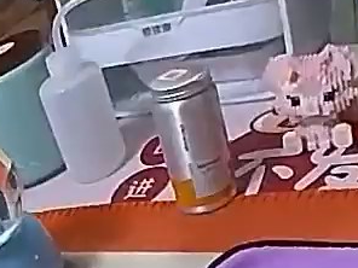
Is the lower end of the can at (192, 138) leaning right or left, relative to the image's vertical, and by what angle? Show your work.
Ends: lower (208, 211); upper (179, 64)
Result: right by 11 degrees

